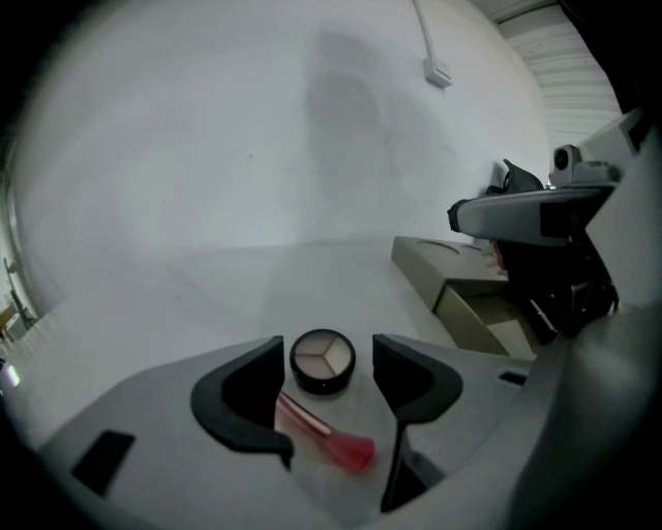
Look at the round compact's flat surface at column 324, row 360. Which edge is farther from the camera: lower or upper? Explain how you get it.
Normal (right, down, forward): x=0.01, y=-0.85, z=-0.52
Result: The upper edge.
